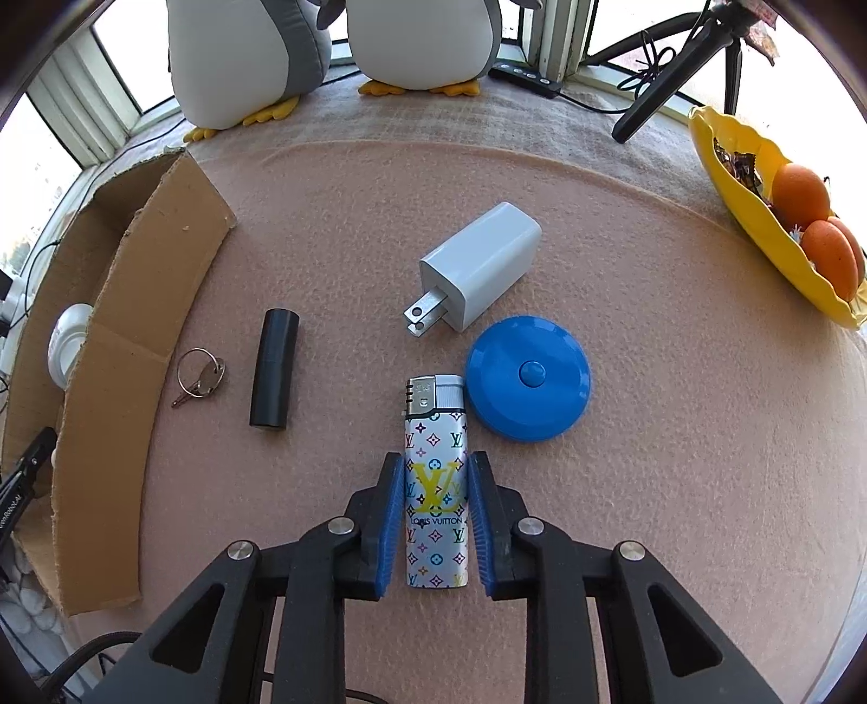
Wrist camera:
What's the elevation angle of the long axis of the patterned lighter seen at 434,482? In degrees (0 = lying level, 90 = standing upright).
2°
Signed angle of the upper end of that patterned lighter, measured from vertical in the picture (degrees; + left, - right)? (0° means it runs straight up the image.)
2
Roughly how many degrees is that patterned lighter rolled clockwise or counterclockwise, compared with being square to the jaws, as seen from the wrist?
3° counterclockwise
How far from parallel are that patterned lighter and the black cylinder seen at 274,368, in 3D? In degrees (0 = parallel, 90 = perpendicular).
3°
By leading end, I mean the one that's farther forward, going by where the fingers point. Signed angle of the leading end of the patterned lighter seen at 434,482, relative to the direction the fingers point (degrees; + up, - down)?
61
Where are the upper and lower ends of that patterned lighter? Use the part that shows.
430,375 and 439,589
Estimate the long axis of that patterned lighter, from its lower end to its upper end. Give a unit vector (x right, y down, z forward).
x=-0.04, y=-0.95, z=0.32
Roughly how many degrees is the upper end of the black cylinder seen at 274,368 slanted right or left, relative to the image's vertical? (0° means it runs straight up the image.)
8° right
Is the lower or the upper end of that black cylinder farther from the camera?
upper
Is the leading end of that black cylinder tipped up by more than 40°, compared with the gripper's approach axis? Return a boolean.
true
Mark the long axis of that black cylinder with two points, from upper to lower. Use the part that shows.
283,308 and 267,429
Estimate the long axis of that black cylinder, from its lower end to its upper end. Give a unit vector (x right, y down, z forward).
x=0.01, y=-0.94, z=0.33
